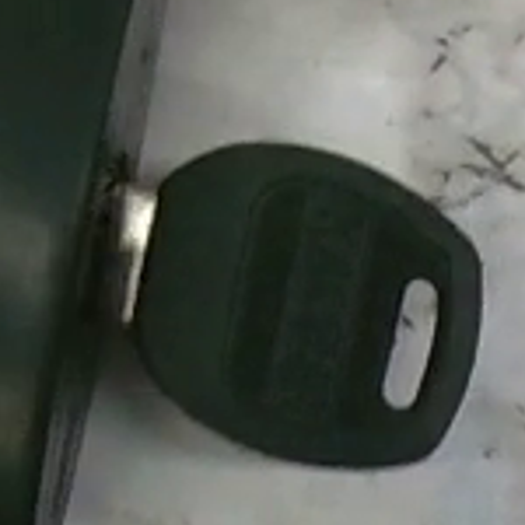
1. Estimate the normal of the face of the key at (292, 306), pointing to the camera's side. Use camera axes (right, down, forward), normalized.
[0.06, -0.02, -1.00]
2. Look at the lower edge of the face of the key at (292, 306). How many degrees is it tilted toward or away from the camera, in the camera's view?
0°
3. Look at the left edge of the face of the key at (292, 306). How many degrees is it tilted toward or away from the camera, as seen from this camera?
toward by 4°
